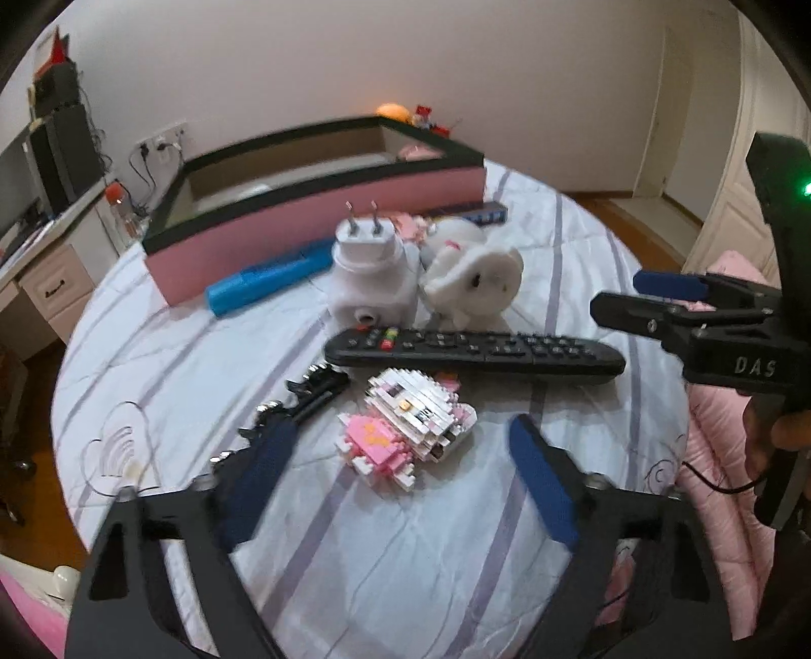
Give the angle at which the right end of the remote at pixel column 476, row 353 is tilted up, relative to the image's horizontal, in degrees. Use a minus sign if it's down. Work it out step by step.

Ends: right column 625, row 361; left column 324, row 343
Result: -3

